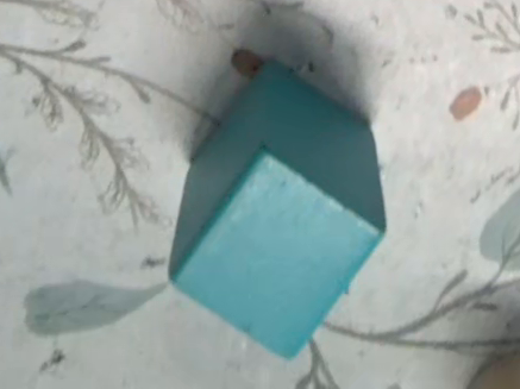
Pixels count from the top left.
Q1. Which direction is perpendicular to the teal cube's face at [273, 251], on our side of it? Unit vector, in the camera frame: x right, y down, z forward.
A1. [-0.02, 0.60, -0.80]

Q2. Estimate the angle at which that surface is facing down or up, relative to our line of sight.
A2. Down by 39 degrees

